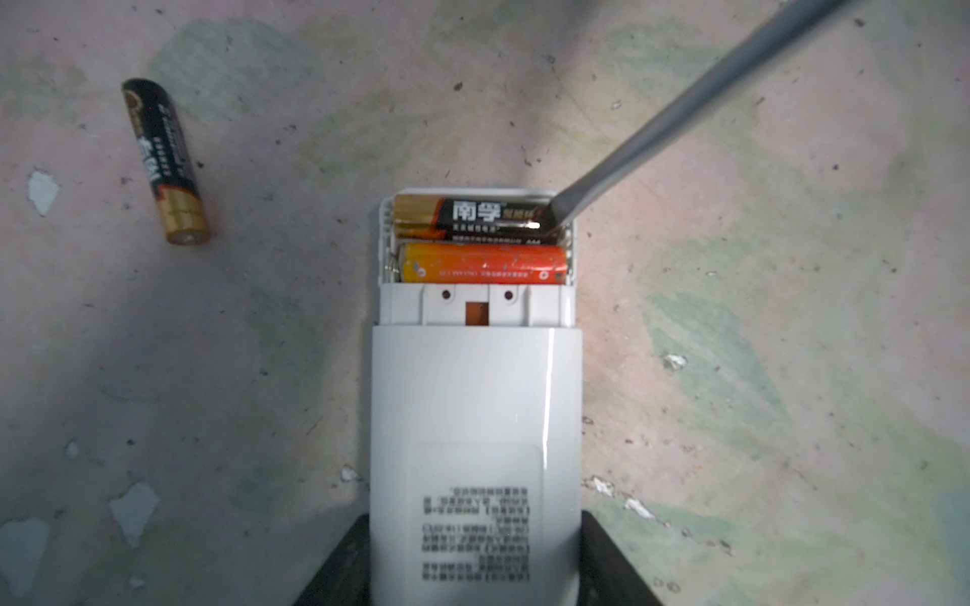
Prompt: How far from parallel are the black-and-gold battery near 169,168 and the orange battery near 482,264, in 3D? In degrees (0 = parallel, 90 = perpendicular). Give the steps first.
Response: Ends: upper 144,79; lower 190,245
Axis, lower to upper (right, down, forward): [-0.32, -0.94, 0.12]
Other ends: right 567,265; left 398,263
Other axis, left to right: [1.00, 0.01, 0.03]
Result: 71 degrees.

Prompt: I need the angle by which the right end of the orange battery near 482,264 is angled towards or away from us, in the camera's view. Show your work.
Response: Ends: right 567,265; left 398,263
Axis, left to right (right, down, forward): [1.00, 0.01, 0.03]
Result: 1 degree away.

